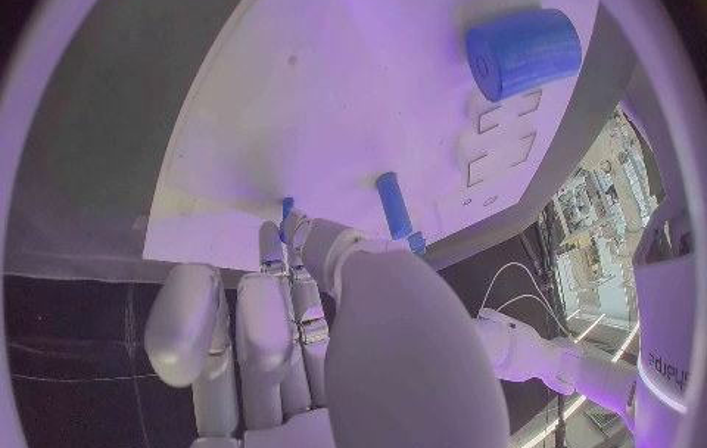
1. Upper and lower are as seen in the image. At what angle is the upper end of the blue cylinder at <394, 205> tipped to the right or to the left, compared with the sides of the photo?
18 degrees to the left.
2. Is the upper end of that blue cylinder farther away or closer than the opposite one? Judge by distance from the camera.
Farther away.
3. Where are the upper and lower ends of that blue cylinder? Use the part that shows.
<384, 174> and <404, 237>
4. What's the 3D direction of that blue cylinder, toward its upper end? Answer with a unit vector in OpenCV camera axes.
x=-0.25, y=-0.85, z=0.47
